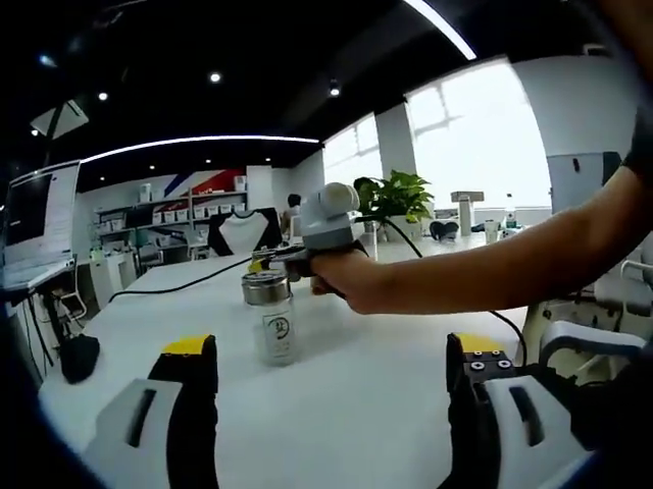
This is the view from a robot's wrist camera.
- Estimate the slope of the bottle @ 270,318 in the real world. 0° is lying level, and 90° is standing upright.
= 88 deg.
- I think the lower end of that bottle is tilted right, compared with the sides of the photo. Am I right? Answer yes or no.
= Yes.
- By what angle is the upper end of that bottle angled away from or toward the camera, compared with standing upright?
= 2 deg away from the camera.
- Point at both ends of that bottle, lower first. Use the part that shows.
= 281,365 and 262,270
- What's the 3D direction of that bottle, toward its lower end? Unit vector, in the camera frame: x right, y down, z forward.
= x=0.10, y=0.99, z=0.07
